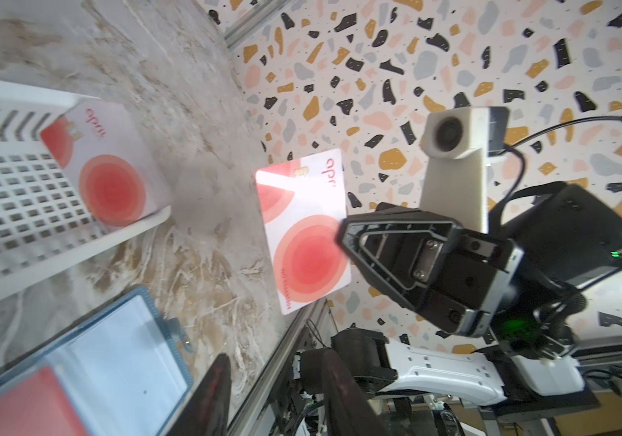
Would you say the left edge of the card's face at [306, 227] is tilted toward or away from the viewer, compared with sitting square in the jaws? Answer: toward
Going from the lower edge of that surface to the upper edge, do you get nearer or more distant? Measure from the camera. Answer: nearer
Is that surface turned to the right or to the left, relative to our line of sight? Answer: right
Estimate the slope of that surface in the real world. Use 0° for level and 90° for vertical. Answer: 53 deg
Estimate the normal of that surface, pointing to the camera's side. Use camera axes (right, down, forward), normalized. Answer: x=0.52, y=0.17, z=-0.84
